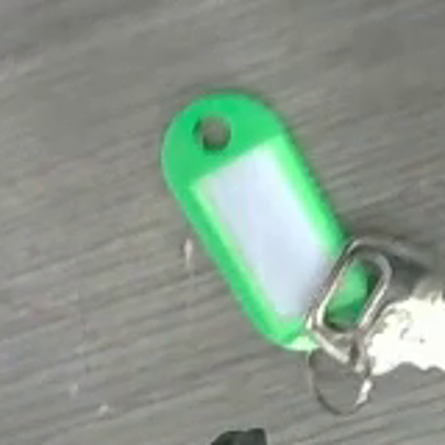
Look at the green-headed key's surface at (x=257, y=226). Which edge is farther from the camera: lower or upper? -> the lower edge
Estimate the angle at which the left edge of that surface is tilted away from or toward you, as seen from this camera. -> away from me by 4°
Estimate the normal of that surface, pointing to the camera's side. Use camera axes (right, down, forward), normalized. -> (-0.10, 0.27, -0.96)
